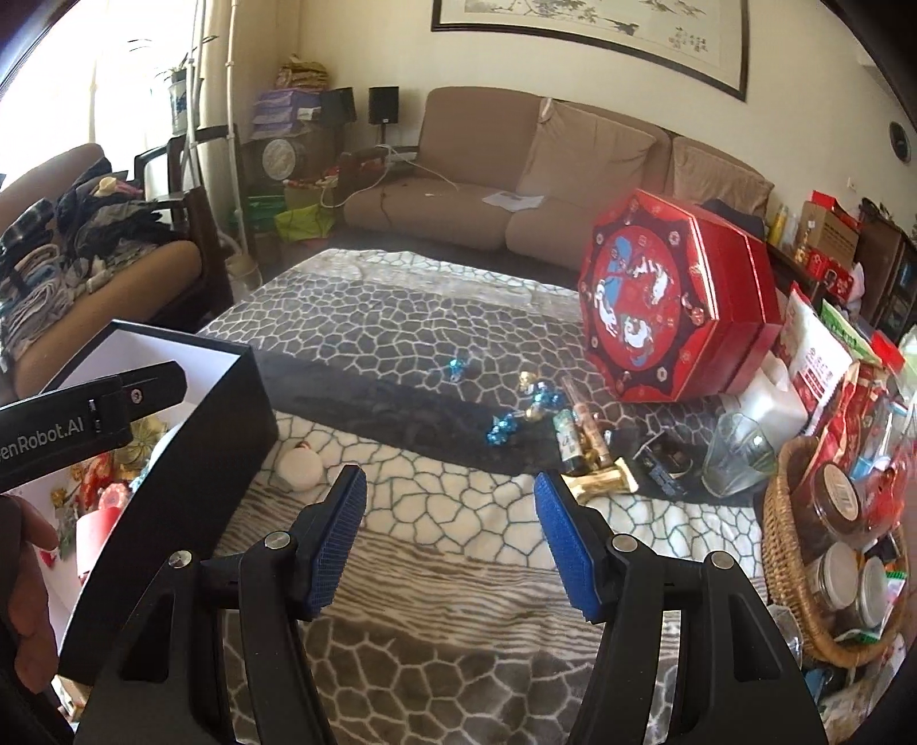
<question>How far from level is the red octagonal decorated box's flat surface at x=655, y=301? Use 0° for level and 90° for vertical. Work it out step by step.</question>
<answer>Normal (right, down, forward): (-0.98, 0.07, -0.19)
Up: (0.08, -0.76, -0.65)
Result: 90°</answer>
